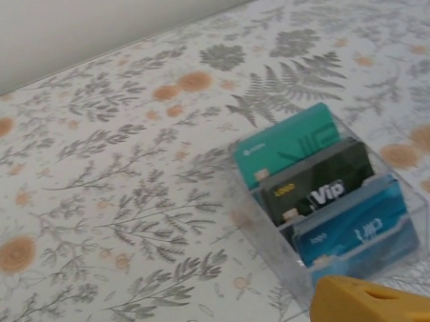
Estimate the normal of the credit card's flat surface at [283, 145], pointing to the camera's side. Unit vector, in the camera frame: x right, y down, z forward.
[0.33, -0.07, -0.94]
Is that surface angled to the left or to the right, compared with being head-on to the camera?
Right.
